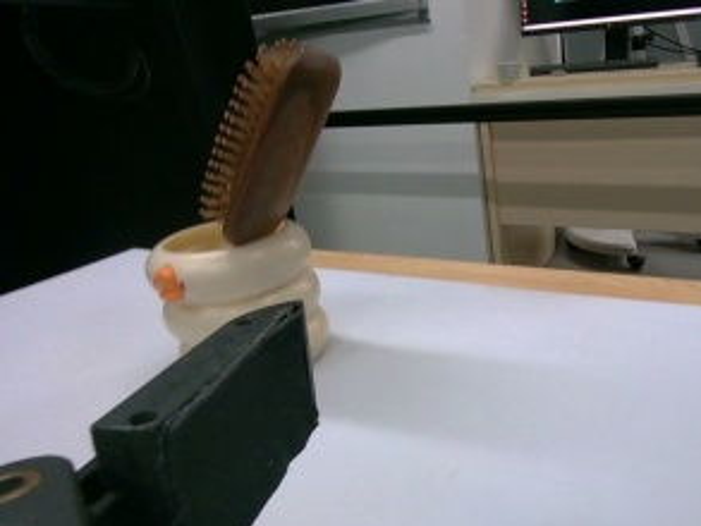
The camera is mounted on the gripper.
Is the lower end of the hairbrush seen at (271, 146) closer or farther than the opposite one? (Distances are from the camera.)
farther

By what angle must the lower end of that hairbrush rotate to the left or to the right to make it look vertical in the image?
turn it 20 degrees right

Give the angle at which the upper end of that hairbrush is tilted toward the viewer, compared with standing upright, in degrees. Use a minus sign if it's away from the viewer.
15

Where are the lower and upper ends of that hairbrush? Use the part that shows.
(236, 245) and (308, 44)

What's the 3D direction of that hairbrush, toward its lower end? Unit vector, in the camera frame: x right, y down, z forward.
(-0.37, 0.81, 0.45)

